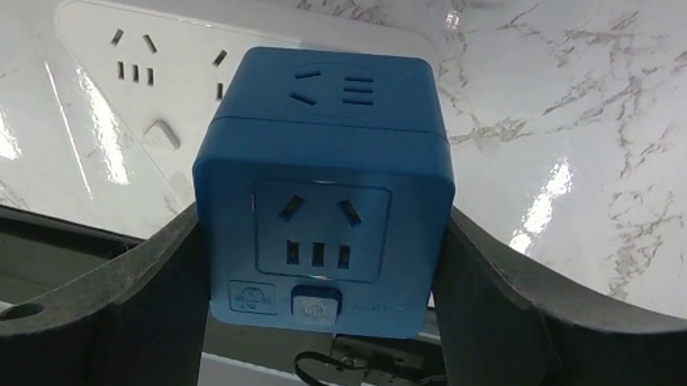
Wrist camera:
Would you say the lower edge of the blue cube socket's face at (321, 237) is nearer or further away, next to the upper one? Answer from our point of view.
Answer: further away
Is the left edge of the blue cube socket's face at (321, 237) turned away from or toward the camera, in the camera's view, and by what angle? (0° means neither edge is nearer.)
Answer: away from the camera by 5 degrees
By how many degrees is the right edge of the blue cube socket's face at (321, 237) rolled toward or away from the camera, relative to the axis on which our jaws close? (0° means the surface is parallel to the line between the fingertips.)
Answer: toward the camera by 3 degrees
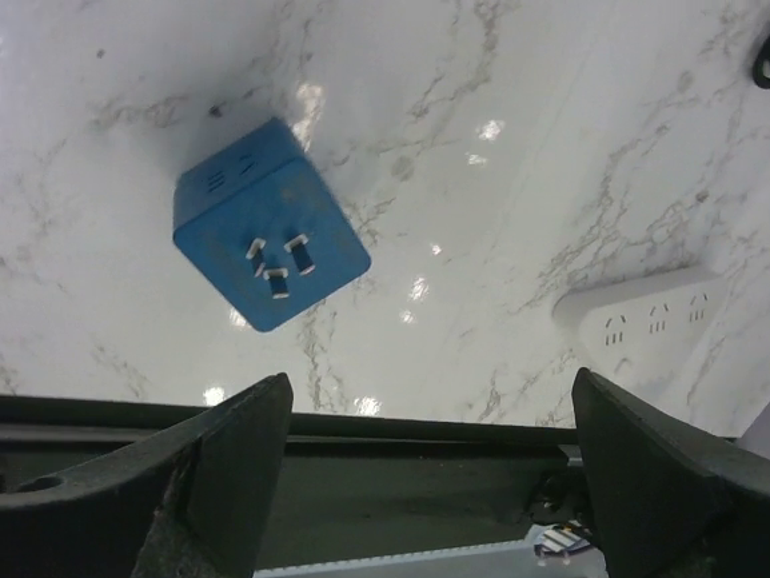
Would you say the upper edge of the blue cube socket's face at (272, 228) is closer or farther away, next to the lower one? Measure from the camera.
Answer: closer
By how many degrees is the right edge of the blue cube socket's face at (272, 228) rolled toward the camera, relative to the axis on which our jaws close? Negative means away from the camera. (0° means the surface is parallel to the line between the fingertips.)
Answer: -22
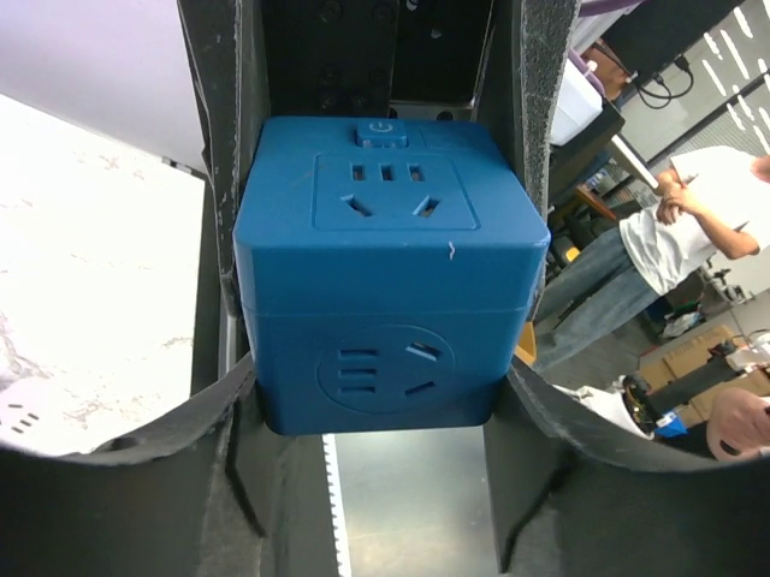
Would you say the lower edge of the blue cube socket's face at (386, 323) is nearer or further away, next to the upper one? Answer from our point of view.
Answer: further away
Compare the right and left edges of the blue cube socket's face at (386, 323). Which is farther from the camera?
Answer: the right edge
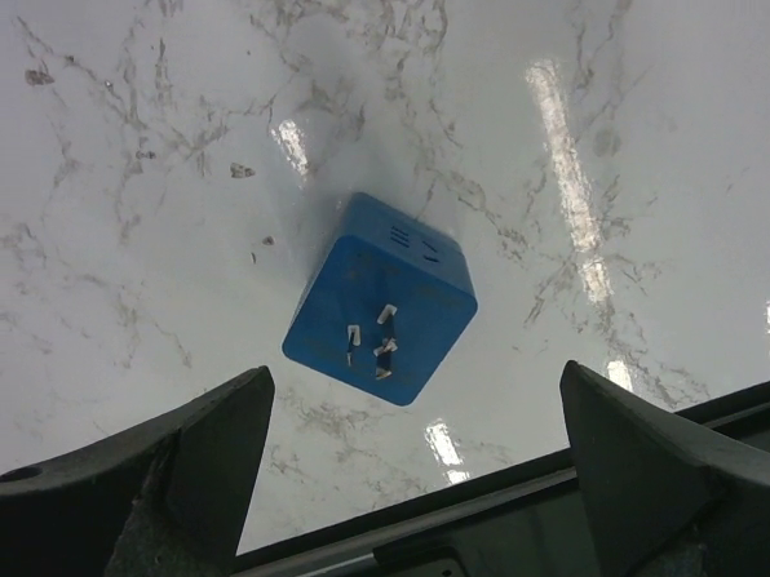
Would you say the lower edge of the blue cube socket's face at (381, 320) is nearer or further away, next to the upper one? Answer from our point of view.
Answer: further away
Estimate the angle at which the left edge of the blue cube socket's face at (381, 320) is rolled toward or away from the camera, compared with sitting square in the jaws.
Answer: toward the camera by 4 degrees
